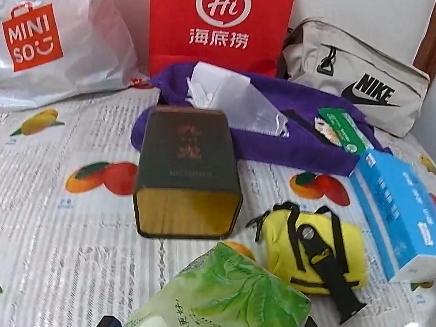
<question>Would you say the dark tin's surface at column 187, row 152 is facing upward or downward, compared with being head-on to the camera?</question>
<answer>up</answer>
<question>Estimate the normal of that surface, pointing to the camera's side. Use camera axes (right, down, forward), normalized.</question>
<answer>x=0.15, y=-0.75, z=-0.64</answer>
